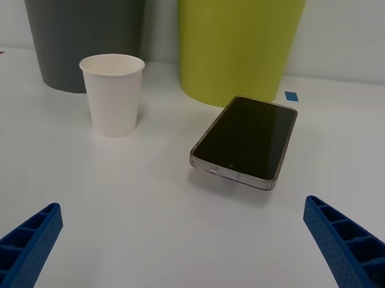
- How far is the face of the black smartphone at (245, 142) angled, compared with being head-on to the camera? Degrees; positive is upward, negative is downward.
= 58
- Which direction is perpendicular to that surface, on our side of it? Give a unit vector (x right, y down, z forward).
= (0.10, -0.83, -0.54)
